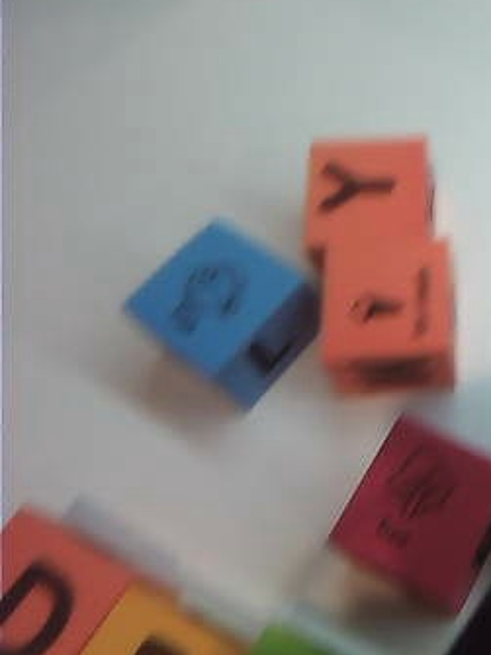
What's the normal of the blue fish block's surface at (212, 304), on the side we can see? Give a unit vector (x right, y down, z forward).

x=-0.27, y=-0.34, z=-0.90

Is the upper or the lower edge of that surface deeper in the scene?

Upper

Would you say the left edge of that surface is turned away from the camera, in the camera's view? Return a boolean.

True

